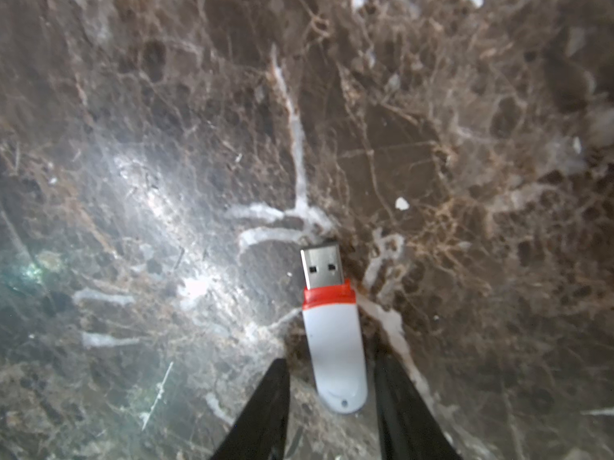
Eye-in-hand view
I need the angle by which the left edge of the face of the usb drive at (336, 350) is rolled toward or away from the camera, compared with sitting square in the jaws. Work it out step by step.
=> Normal (right, down, forward): [-0.14, 0.26, -0.96]
Line between the fingertips: [0.99, 0.01, -0.11]
Result: away by 2 deg
